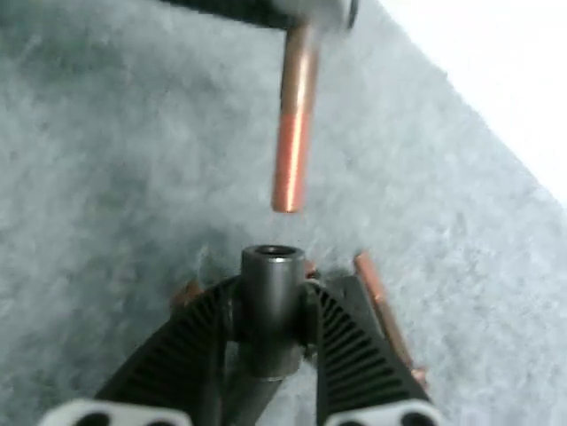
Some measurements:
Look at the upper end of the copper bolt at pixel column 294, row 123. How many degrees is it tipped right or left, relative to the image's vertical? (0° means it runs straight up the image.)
right by 6°

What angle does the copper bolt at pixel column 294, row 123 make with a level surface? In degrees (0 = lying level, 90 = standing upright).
38°

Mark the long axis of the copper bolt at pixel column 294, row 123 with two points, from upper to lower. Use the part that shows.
column 305, row 24 and column 285, row 212

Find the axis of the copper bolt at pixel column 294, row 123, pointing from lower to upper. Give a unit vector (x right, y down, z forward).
[0.11, -0.99, -0.05]

